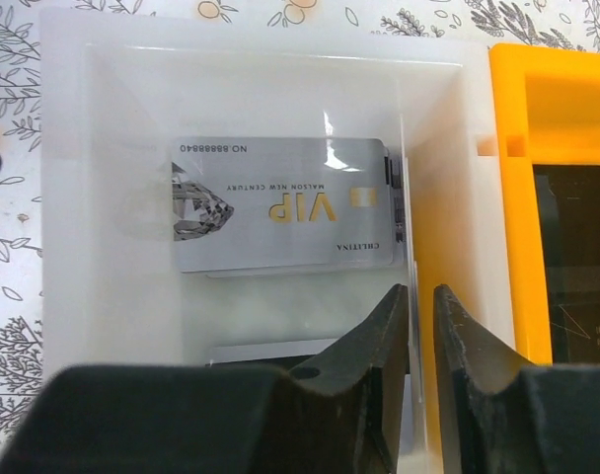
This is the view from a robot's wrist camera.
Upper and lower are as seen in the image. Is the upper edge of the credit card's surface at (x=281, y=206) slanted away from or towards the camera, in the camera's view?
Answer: away
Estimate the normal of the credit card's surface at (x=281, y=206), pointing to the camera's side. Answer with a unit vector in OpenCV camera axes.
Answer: (0.01, -0.09, -1.00)
